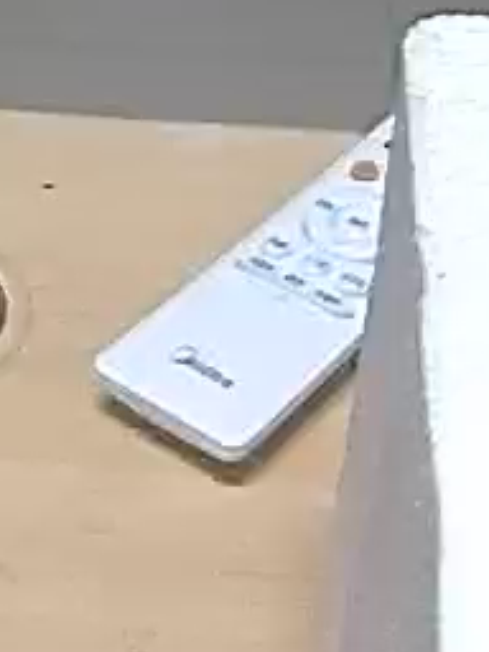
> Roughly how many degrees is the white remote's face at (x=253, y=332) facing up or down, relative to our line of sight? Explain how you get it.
Normal (right, down, forward): [0.06, -0.70, -0.71]
Result: 44 degrees up.
